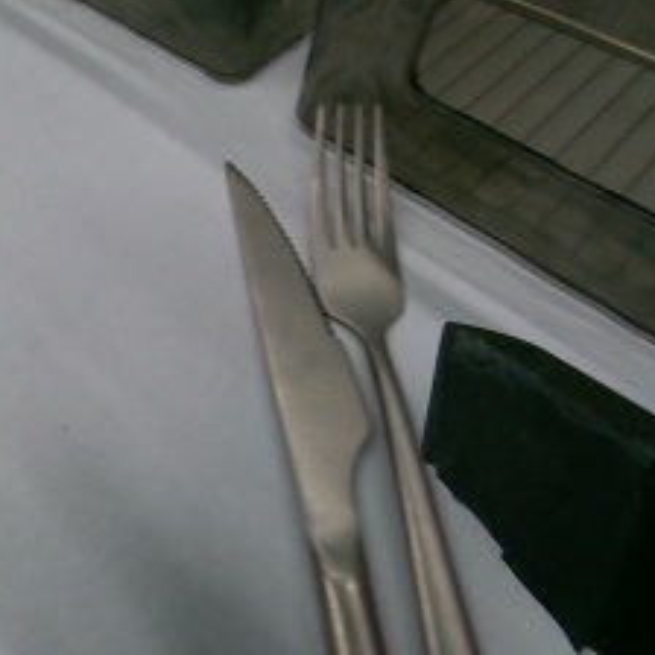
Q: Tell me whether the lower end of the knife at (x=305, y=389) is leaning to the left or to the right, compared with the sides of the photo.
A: right
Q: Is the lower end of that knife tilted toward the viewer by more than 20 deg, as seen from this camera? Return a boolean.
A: true
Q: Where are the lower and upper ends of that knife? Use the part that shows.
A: (x=370, y=653) and (x=247, y=159)
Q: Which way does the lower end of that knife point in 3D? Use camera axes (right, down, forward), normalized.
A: (0.23, 0.84, -0.50)
